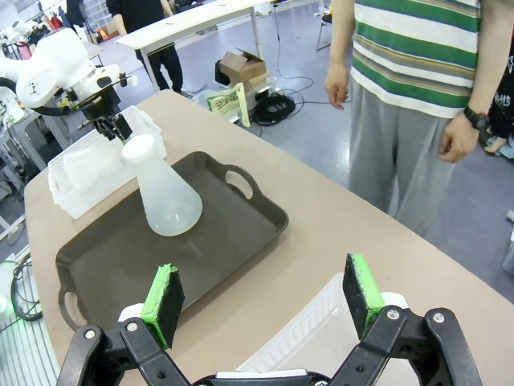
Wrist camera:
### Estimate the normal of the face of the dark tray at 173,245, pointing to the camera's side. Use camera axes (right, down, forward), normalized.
(-0.17, -0.66, -0.73)

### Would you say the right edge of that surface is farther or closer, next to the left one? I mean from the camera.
closer

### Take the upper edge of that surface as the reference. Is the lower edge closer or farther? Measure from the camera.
closer

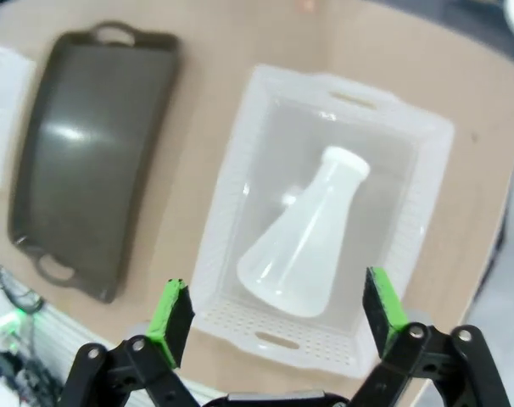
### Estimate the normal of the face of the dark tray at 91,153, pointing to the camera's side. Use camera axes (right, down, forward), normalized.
(-0.20, 0.04, -0.98)

